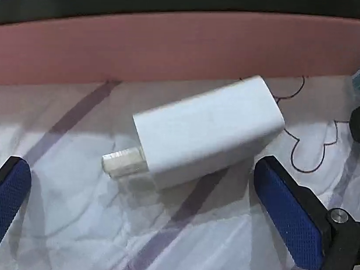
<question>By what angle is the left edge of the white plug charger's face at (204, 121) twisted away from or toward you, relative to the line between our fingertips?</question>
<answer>Away by 6°</answer>
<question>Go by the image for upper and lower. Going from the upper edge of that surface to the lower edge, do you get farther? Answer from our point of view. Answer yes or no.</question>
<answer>No</answer>
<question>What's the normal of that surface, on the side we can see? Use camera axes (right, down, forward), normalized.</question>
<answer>(0.04, -0.32, -0.95)</answer>
